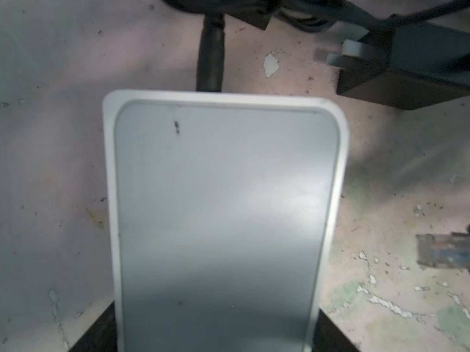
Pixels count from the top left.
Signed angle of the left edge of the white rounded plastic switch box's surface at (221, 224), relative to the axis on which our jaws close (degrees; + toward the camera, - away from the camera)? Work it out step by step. Normal (right, down, forward): x=0.09, y=0.18, z=-0.98
Line between the fingertips: x=0.99, y=0.00, z=0.13
Result: -2
